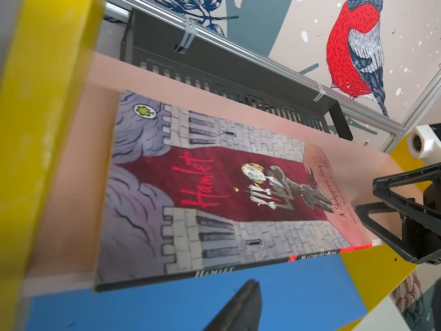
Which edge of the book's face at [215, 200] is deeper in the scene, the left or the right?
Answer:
right
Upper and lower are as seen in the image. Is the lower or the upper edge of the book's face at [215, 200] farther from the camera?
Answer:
upper
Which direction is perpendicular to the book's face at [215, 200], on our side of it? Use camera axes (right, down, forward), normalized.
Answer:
[0.40, -0.68, -0.62]
